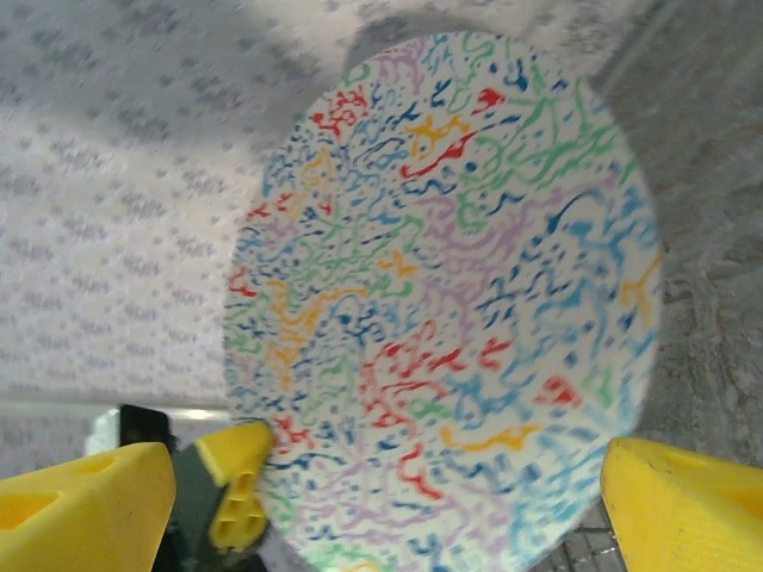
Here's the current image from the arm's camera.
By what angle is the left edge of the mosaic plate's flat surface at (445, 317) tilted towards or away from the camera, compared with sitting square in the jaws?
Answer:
45° away
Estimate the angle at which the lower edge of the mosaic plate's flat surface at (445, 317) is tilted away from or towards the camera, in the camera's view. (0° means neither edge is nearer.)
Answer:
7° towards
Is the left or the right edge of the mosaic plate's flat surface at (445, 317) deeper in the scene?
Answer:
left
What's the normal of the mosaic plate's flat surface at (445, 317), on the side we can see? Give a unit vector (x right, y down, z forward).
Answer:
(-0.71, -0.14, -0.69)
